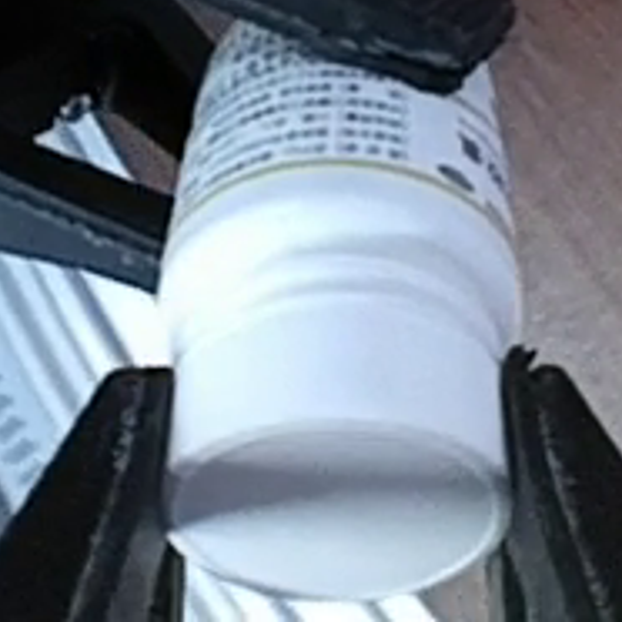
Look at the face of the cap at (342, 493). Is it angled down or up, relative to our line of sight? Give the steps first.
Normal (right, down, forward): [-0.02, 0.65, -0.76]
Result: down
